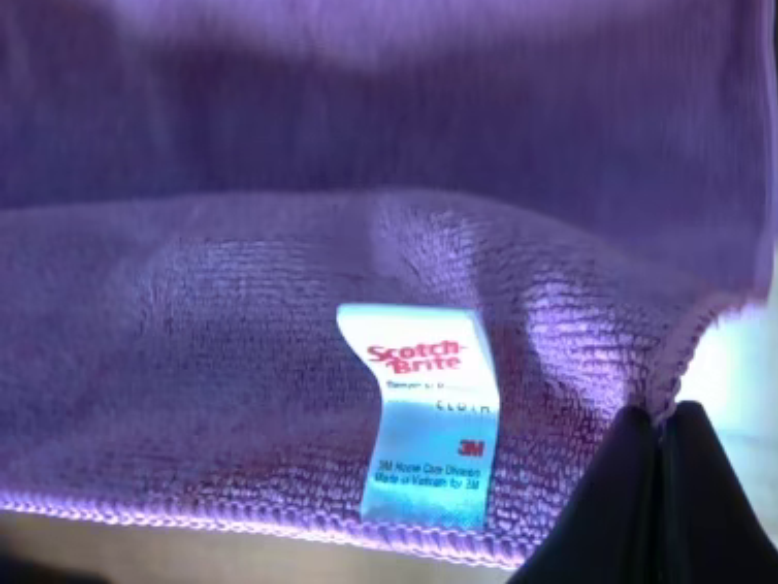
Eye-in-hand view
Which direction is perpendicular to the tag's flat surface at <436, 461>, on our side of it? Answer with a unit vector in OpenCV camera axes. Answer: (-0.60, -0.39, -0.70)
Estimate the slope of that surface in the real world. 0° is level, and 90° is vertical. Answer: 52 degrees
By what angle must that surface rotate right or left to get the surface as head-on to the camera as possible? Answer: turn it right by 35 degrees
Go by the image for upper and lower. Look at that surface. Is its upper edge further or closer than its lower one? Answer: further
